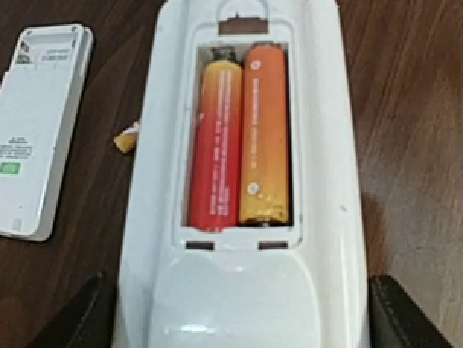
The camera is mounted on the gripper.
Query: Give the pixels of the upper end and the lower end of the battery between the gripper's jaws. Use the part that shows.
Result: [265, 45] and [265, 225]
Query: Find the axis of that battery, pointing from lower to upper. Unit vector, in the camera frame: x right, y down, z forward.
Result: [0.04, -0.90, 0.43]
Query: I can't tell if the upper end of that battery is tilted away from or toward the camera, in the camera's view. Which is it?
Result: Away from the camera
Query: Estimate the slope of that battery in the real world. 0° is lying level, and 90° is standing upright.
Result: 8 degrees
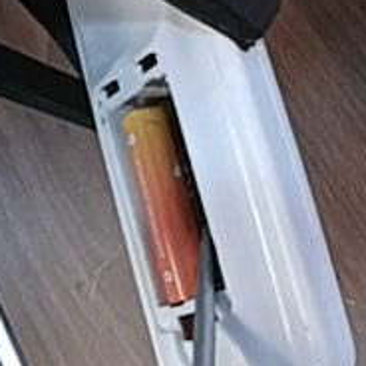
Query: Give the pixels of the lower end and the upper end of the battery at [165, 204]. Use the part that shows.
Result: [184, 303] and [147, 106]
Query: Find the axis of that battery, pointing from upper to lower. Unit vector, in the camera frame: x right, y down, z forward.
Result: [0.18, 0.97, -0.18]
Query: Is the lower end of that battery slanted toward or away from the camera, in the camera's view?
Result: Toward the camera
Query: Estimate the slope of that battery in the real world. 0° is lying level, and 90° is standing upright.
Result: 6 degrees
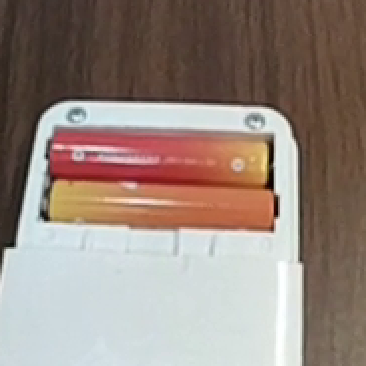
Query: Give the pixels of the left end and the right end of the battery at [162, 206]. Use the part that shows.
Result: [48, 200] and [275, 213]
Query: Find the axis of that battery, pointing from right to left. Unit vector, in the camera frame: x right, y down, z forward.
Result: [-0.99, -0.06, 0.09]
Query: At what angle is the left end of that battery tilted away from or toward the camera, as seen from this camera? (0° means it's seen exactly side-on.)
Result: 7 degrees away from the camera
